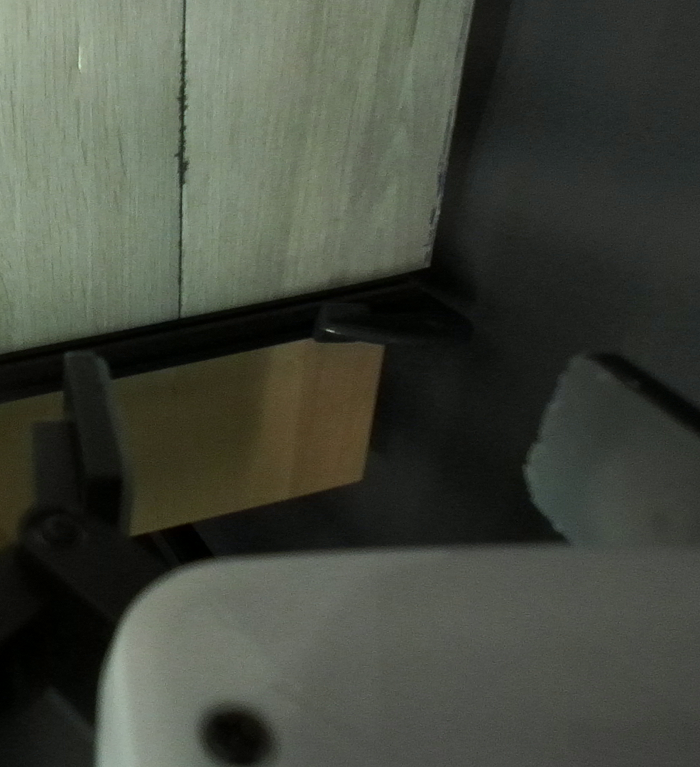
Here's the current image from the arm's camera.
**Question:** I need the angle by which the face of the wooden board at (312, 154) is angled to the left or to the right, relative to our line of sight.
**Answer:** right by 34 deg

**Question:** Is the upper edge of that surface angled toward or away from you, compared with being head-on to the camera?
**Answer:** toward

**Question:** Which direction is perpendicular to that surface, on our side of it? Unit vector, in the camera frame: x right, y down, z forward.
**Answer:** (0.55, 0.48, -0.68)

